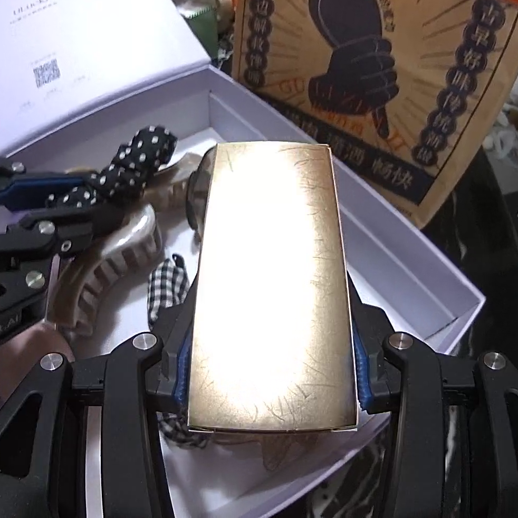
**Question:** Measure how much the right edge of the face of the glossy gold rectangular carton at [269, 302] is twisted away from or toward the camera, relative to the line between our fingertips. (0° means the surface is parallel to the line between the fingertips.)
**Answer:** away by 1°

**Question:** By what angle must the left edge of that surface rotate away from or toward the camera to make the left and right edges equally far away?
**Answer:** 0°

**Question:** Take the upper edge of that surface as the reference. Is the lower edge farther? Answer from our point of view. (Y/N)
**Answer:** N

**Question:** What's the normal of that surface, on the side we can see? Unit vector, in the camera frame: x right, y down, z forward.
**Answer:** [-0.02, -0.42, -0.91]

